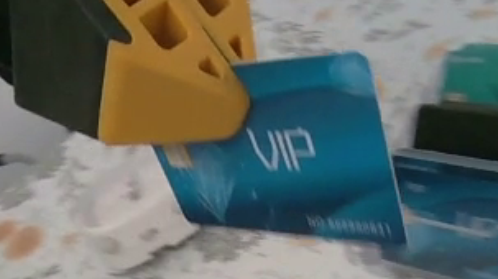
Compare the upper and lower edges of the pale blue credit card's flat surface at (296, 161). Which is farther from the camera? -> The lower edge.
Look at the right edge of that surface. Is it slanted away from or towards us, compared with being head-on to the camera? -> Towards.
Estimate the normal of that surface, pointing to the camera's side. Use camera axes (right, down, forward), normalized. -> (-0.53, 0.49, -0.69)
